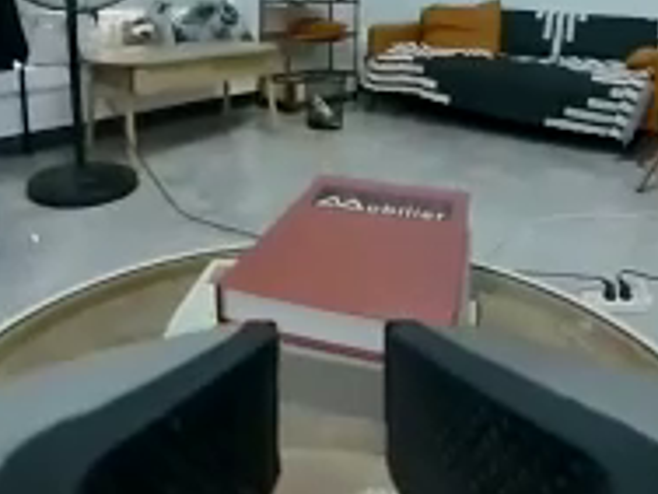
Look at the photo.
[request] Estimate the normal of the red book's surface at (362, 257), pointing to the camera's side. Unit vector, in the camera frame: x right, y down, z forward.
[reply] x=0.04, y=-0.88, z=-0.48
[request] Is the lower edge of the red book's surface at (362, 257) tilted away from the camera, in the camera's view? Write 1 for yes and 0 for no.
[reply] 0
